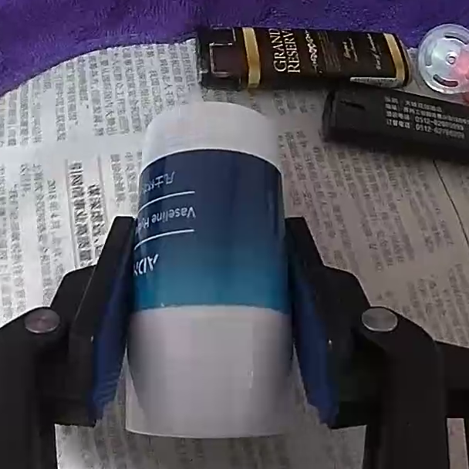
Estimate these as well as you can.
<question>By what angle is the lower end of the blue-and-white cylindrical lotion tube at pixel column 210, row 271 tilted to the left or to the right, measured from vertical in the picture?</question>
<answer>0 deg</answer>
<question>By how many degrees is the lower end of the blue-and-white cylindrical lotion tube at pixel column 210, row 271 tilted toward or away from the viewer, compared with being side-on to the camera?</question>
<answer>toward the viewer by 13 deg</answer>
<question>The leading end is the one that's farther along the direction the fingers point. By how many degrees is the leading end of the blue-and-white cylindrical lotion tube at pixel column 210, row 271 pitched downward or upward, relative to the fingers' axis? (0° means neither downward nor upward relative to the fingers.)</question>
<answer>upward by 44 deg</answer>
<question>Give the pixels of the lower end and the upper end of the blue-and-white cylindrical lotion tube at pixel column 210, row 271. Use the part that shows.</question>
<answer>column 211, row 437 and column 209, row 102</answer>
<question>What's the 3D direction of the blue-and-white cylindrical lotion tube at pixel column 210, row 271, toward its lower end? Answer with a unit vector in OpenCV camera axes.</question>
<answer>x=0.03, y=0.96, z=-0.27</answer>
